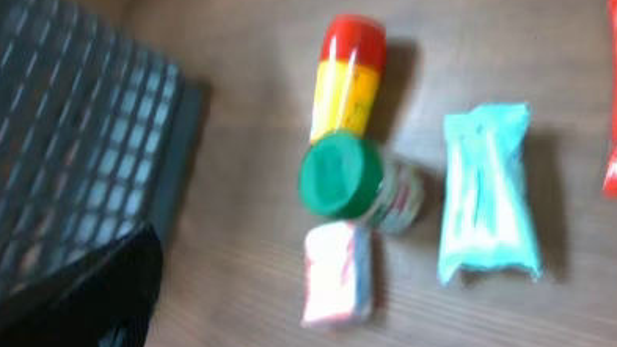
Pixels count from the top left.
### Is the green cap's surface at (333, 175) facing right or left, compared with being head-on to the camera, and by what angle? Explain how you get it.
Normal (right, down, forward): x=-0.68, y=-0.30, z=-0.67
Result: 42 degrees left.

